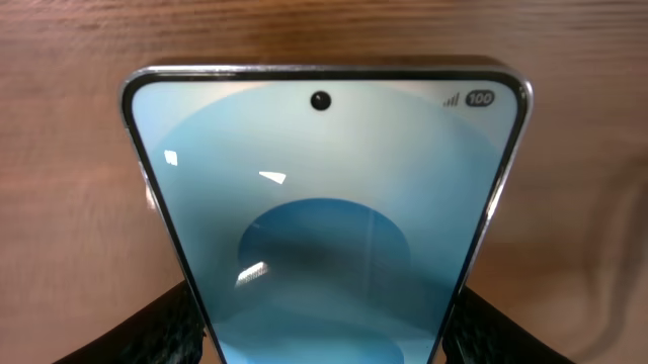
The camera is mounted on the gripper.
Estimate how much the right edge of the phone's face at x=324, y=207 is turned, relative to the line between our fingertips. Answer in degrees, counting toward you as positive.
1
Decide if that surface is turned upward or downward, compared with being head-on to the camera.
Down.
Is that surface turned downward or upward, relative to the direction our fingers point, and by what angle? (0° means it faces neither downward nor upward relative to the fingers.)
6 deg down.
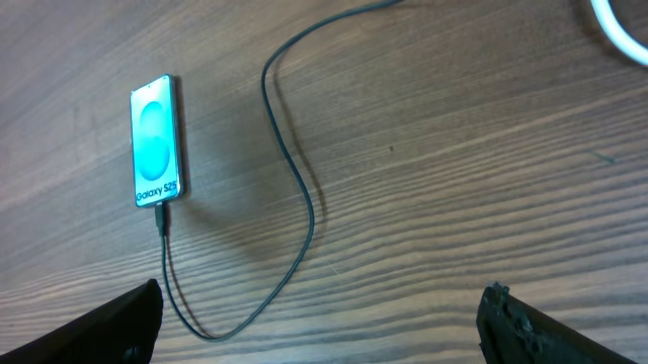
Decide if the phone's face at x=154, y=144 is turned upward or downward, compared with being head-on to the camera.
Up.
